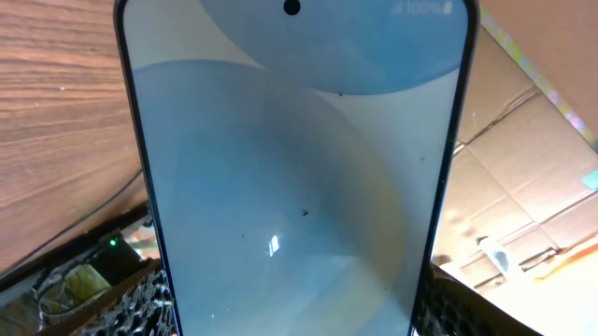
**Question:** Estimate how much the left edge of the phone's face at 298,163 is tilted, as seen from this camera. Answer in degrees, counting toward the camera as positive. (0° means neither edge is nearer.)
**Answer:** -2

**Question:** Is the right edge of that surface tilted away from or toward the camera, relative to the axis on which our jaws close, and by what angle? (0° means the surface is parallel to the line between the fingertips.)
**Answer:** 1° toward the camera

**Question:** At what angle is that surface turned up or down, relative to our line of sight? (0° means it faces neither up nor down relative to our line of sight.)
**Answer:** 20° down

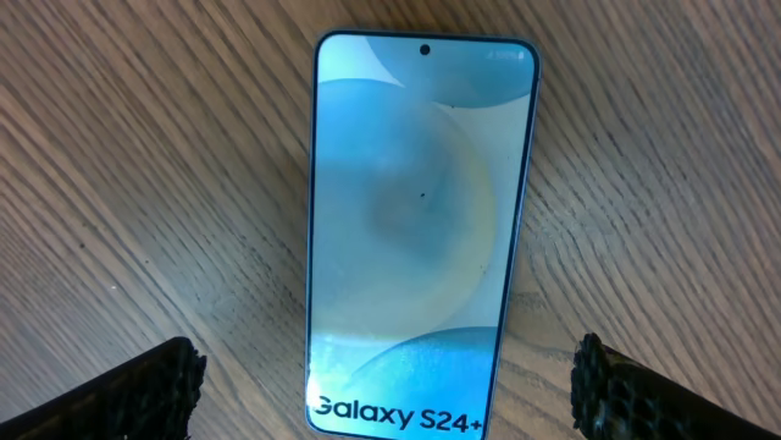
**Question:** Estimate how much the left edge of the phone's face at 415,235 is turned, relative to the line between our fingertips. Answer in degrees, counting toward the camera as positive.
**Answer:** -5

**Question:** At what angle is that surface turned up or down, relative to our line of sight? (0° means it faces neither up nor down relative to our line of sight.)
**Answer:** 15° down

